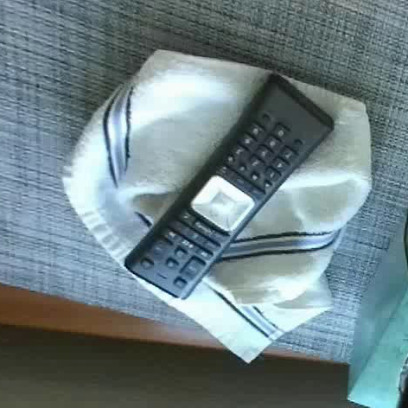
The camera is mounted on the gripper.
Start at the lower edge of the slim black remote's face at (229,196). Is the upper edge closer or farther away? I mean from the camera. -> closer
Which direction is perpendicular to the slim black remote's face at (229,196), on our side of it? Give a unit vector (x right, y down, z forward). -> (-0.19, 0.41, -0.89)
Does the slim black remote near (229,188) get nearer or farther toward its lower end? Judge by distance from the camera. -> farther
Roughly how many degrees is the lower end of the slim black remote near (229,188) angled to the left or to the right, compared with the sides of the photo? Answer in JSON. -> {"direction": "left", "degrees": 40}
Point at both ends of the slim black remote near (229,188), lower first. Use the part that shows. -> (150,284) and (305,95)
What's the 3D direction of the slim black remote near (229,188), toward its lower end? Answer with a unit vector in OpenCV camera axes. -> (-0.54, 0.71, 0.46)
